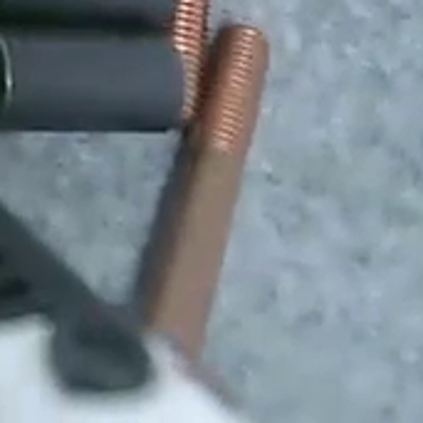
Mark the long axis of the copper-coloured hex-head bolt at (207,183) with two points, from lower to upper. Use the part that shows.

(160,345) and (253,28)

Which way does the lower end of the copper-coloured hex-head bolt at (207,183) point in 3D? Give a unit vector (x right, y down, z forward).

x=-0.28, y=0.85, z=-0.45

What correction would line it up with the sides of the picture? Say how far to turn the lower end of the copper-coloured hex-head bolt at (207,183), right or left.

Turn it 16 degrees right.

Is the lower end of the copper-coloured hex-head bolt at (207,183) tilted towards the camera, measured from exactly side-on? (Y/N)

Y

